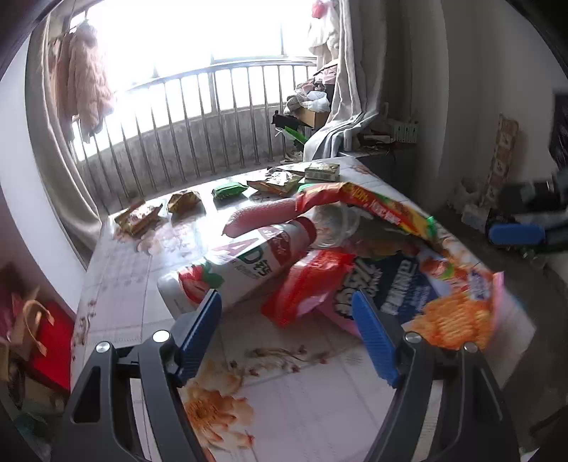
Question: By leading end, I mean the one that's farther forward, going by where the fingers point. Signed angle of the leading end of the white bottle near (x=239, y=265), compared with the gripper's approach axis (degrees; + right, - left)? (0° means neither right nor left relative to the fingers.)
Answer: 50

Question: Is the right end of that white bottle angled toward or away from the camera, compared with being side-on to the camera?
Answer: Away from the camera.

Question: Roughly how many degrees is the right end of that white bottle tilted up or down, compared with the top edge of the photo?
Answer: 26 degrees up.

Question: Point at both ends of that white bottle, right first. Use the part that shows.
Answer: (x=315, y=228) and (x=163, y=301)

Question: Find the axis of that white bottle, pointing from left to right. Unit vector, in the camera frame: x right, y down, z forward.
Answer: (0.75, -0.33, 0.57)

